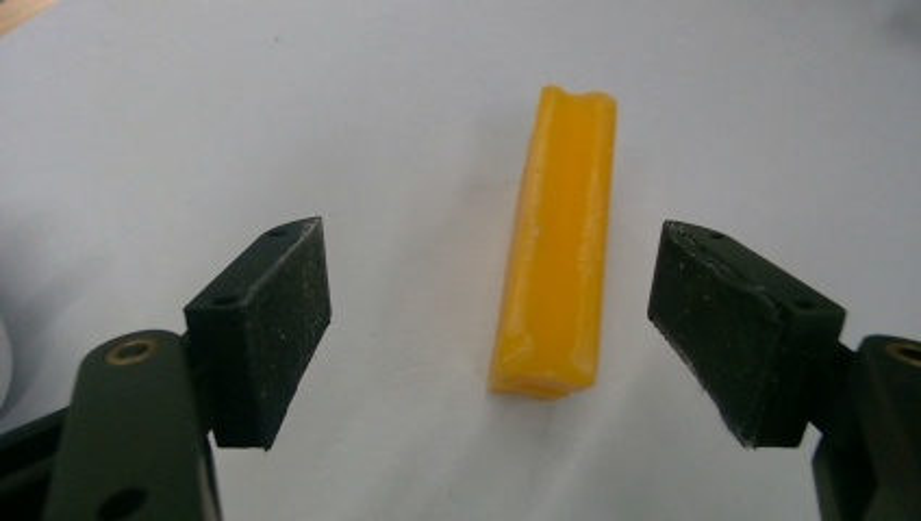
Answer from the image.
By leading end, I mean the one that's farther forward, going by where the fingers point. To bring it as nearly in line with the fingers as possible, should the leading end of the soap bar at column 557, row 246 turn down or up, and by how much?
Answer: turn it 50 degrees down
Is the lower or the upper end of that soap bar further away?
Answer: upper
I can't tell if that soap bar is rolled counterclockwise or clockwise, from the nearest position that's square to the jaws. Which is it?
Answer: clockwise
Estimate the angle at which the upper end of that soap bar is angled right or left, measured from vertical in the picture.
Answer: 5 degrees right
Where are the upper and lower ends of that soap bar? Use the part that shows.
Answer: column 571, row 88 and column 544, row 399
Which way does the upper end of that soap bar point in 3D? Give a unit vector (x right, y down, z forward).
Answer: x=0.16, y=-0.91, z=0.38
